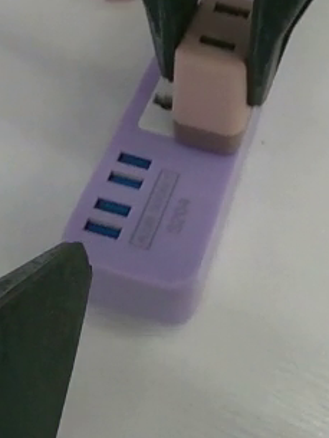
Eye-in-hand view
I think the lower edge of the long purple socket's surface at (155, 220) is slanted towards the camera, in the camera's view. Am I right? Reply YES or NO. YES
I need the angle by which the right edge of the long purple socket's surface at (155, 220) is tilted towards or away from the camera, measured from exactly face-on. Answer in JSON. {"direction": "towards", "degrees": 5}
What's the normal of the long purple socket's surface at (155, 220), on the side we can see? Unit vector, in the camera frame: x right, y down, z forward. [-0.07, -0.45, -0.89]
